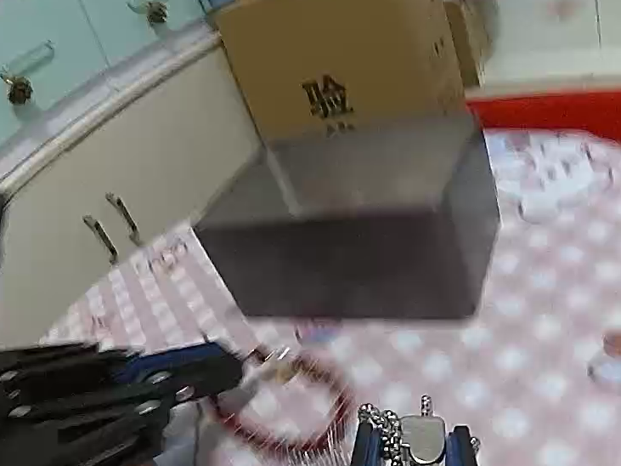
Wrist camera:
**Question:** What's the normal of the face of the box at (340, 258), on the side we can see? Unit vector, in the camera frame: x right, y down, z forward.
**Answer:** (-0.40, 0.59, -0.70)

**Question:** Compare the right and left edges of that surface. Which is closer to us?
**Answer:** Right

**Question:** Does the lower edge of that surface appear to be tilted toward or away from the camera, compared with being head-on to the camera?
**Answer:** Away

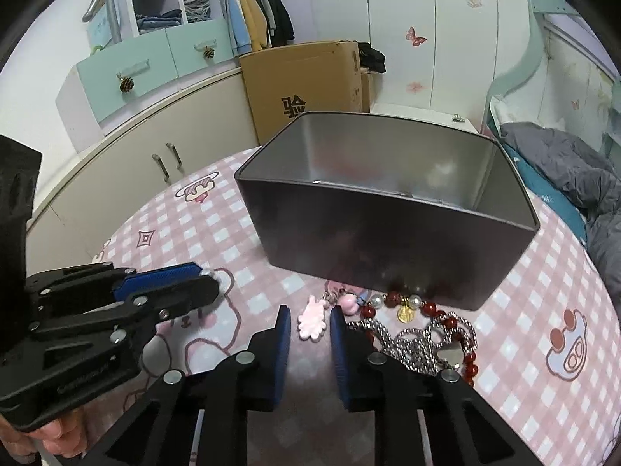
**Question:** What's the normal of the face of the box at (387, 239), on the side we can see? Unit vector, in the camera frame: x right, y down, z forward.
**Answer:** (-0.35, 0.70, -0.62)

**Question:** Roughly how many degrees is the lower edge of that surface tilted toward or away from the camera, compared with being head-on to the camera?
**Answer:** 46 deg away

